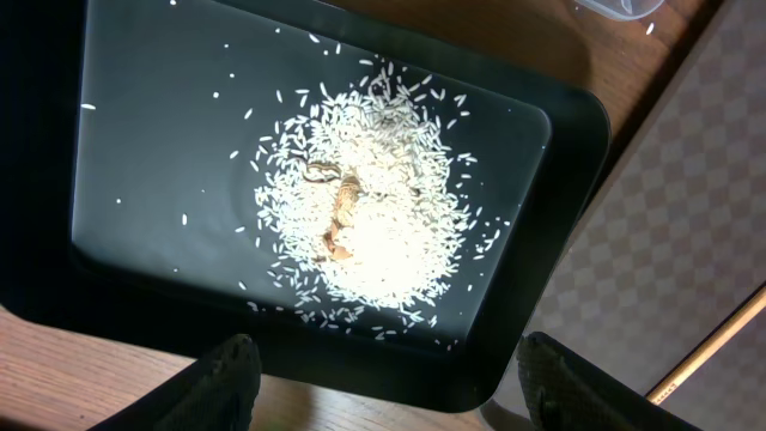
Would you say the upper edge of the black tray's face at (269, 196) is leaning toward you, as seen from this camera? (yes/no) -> yes
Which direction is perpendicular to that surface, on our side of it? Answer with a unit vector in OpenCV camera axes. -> x=0.03, y=0.30, z=-0.95
